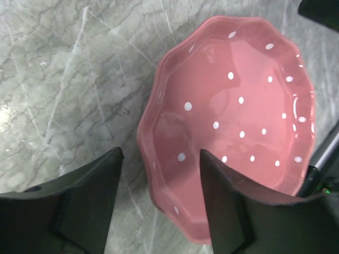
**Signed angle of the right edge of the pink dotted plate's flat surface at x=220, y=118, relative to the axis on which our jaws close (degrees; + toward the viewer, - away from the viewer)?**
-27

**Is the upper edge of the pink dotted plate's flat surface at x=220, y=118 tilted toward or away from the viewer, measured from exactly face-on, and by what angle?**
toward by 5 degrees

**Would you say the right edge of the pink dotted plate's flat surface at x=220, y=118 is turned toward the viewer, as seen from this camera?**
no

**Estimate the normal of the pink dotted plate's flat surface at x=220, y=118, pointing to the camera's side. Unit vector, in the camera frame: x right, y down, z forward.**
x=0.45, y=0.10, z=-0.89

